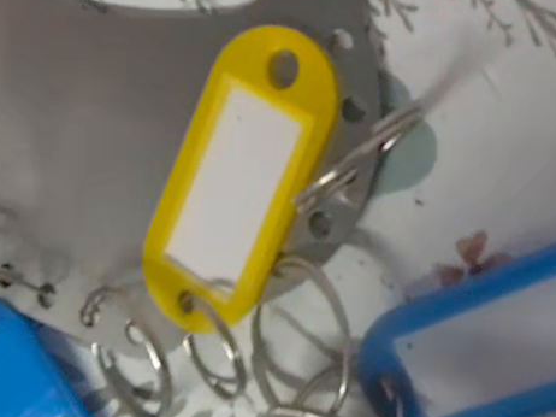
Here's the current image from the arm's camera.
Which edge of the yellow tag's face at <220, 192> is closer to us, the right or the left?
right

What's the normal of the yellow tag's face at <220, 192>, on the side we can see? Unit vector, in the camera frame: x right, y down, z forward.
[-0.46, 0.09, -0.88]

